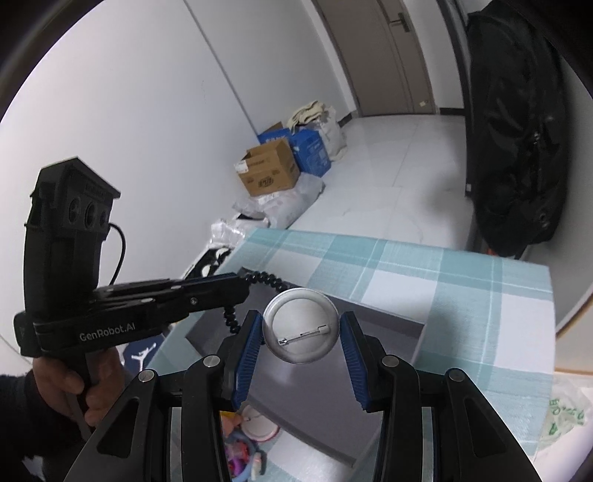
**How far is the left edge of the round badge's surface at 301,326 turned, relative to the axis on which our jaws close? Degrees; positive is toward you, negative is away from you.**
3

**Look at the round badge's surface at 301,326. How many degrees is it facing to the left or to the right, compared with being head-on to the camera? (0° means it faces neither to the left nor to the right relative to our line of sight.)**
3 degrees to the right

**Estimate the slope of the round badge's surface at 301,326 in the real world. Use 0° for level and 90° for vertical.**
40 degrees

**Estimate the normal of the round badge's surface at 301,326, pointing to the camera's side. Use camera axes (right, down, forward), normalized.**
[0.03, -0.30, -0.95]

